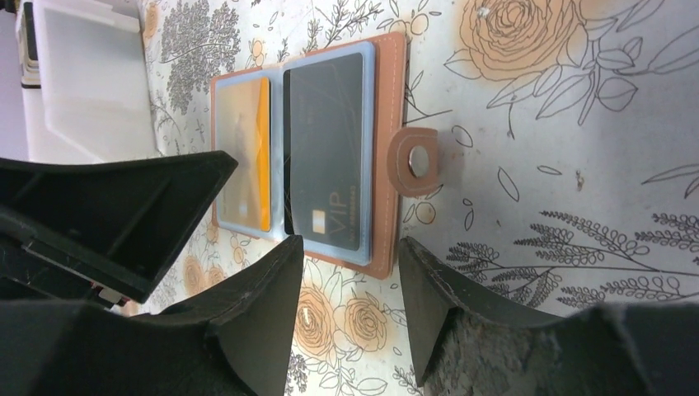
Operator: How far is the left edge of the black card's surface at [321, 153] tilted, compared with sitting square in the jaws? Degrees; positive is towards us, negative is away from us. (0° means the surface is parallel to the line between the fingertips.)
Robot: -40
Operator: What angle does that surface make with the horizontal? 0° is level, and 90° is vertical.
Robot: 2 deg.
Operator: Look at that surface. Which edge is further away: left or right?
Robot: Left.
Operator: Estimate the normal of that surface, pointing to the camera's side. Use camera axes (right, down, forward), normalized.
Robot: [-0.66, 0.09, -0.75]
